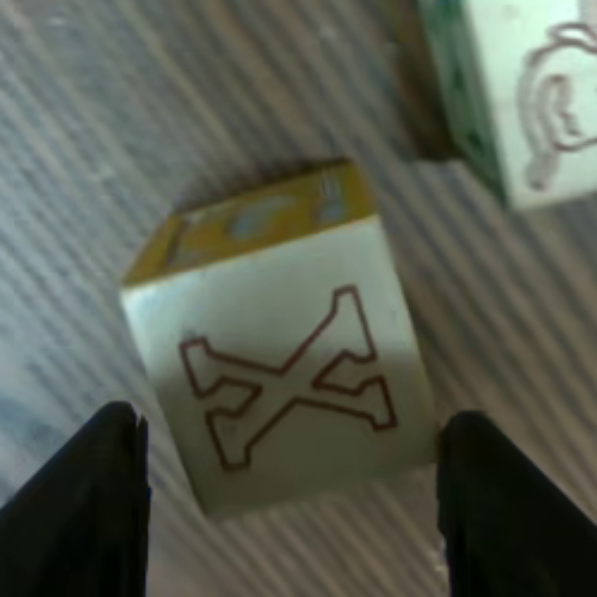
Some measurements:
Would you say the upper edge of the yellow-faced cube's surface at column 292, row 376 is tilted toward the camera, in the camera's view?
yes
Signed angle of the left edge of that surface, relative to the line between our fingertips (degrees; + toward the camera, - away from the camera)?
-1
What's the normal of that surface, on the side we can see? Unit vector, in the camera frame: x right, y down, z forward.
[-0.04, 0.29, -0.96]
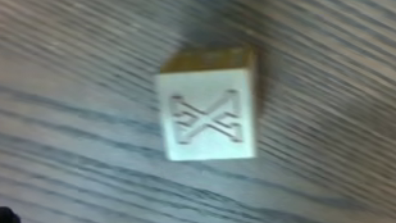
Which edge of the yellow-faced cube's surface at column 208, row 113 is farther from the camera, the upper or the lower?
the lower edge
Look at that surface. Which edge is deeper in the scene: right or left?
the left edge
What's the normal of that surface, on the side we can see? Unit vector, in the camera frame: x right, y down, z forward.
[-0.19, 0.33, -0.93]
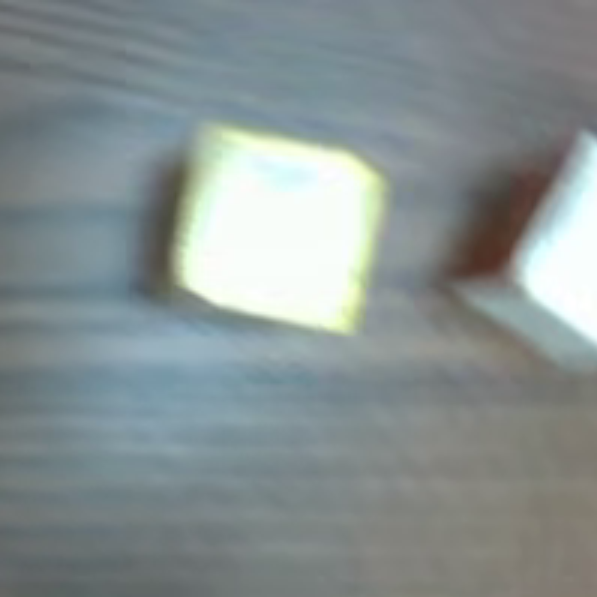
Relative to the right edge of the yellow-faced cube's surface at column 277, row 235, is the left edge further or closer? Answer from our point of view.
closer
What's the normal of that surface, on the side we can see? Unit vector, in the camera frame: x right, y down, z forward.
[0.30, -0.05, -0.95]
